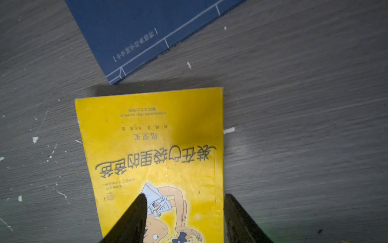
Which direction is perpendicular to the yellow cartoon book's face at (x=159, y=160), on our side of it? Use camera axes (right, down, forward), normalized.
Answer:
(-0.07, 0.23, -0.97)
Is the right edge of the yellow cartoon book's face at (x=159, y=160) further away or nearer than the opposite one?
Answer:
nearer
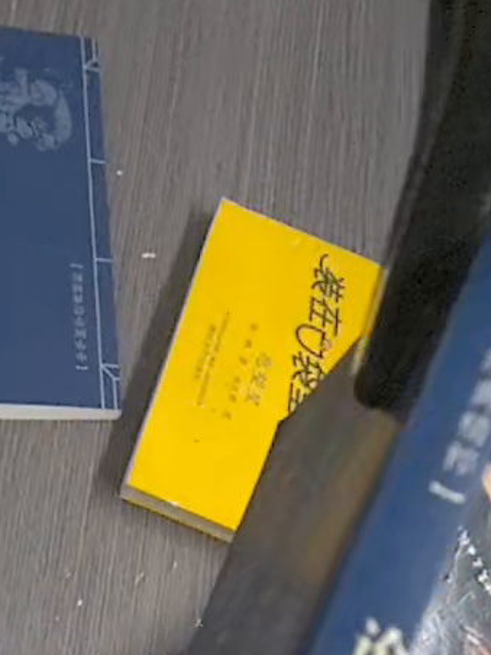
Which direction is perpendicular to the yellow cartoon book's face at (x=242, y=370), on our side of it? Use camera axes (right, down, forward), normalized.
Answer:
(0.33, -0.51, -0.79)
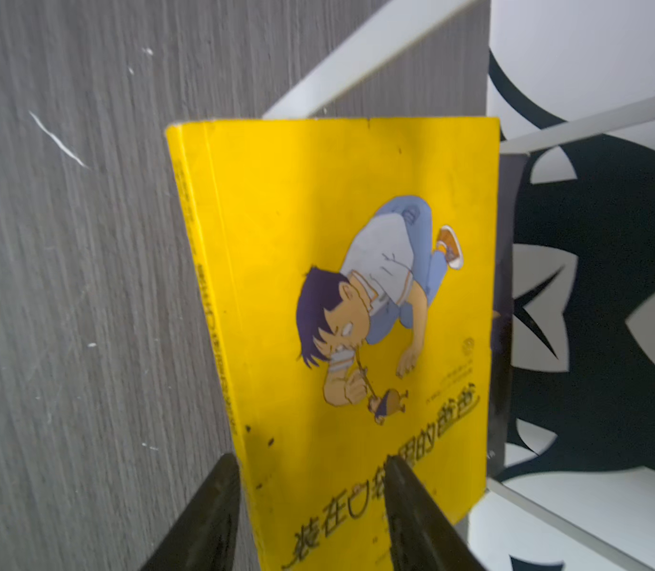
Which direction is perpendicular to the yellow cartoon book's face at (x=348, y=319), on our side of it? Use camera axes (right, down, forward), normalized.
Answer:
(0.53, 0.14, -0.83)
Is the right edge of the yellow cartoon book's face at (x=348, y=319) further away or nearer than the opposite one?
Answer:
further away
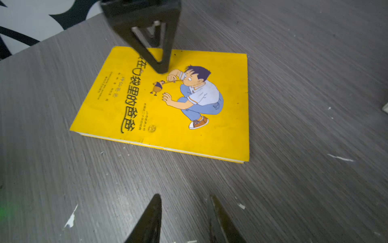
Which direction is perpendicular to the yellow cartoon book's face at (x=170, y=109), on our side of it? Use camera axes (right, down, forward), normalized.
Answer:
(-0.02, -0.42, -0.91)
